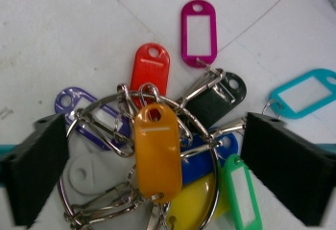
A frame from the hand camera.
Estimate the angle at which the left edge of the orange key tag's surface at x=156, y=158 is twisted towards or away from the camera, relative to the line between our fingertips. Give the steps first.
Normal (right, down, forward): [0.05, -0.12, -0.99]
Line between the fingertips: [0.98, 0.01, 0.17]
Result: Away from the camera by 7°.
